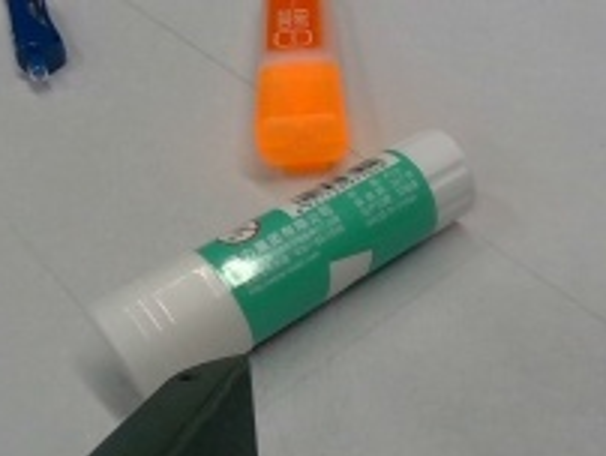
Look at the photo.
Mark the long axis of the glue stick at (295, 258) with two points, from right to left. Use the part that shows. (465, 164) and (116, 358)
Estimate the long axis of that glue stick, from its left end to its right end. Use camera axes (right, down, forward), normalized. [0.83, -0.46, 0.31]
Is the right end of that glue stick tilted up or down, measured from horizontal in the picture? up
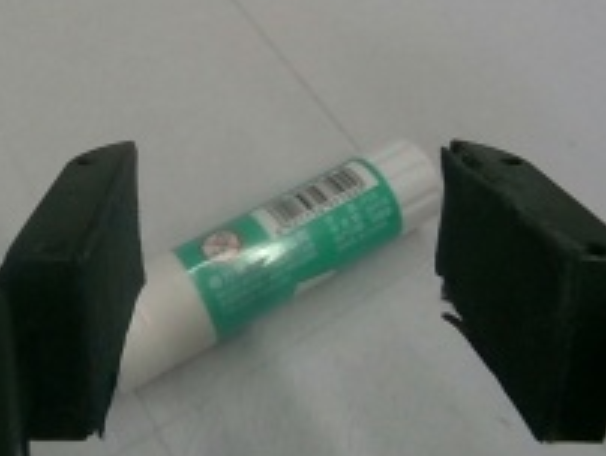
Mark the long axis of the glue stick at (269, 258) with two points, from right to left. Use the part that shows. (430, 160) and (104, 356)
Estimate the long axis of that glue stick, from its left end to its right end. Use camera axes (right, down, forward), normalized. [0.83, -0.50, 0.26]
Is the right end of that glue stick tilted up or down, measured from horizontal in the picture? up
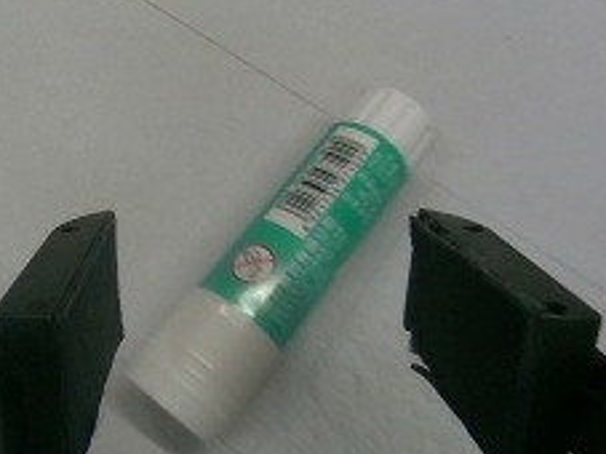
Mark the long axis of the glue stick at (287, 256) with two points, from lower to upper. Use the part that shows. (170, 413) and (405, 95)
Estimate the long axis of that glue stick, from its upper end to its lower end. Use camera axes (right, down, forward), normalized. [-0.56, 0.76, -0.32]
